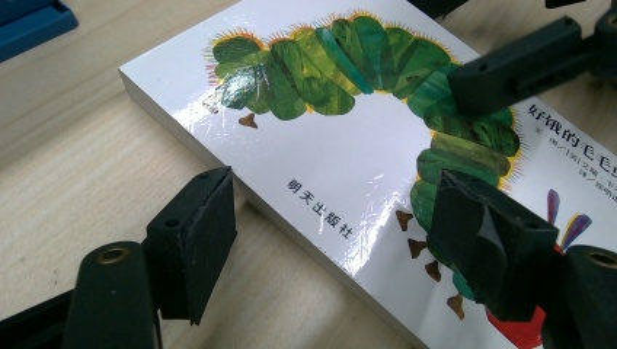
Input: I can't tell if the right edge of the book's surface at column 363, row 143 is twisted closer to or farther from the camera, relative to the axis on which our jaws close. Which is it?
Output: Farther
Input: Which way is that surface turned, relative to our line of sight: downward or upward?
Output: Up
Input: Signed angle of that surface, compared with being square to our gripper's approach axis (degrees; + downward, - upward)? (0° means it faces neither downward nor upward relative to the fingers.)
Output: -43
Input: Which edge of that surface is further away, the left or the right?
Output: Right
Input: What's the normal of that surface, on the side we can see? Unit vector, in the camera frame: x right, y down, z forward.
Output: x=0.22, y=-0.41, z=-0.88
